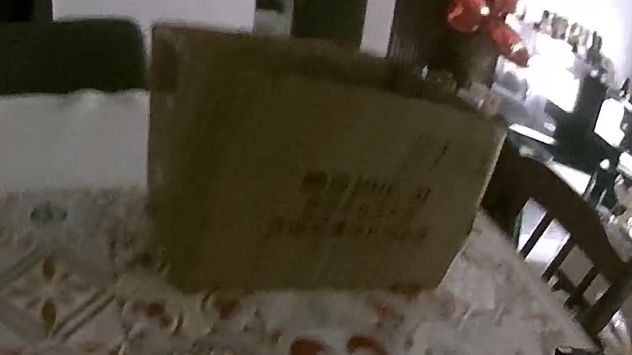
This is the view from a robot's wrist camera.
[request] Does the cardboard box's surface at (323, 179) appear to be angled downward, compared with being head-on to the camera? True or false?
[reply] True.
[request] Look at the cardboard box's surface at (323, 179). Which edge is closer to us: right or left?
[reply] Left.
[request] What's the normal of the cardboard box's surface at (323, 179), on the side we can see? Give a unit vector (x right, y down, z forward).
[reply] (0.39, 0.49, -0.78)
